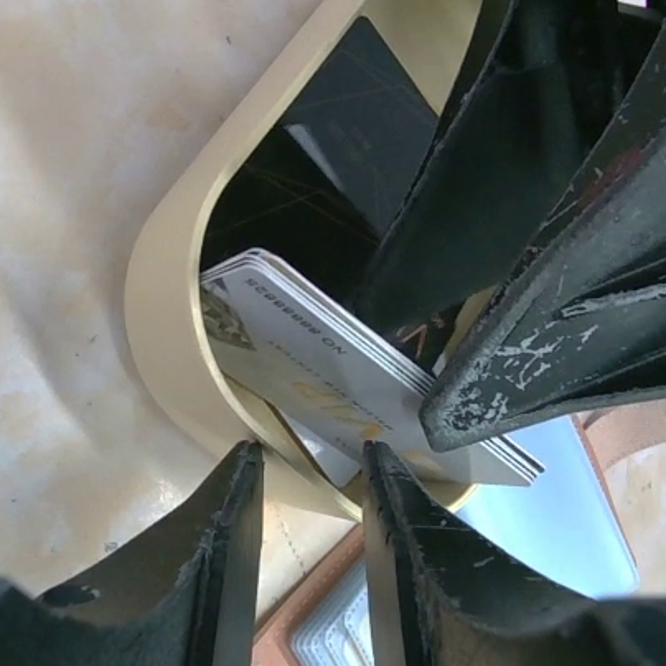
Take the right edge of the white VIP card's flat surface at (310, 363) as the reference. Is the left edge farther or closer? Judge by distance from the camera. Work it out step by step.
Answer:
Normal (right, down, forward): (-0.40, 0.79, -0.47)
Result: Farther
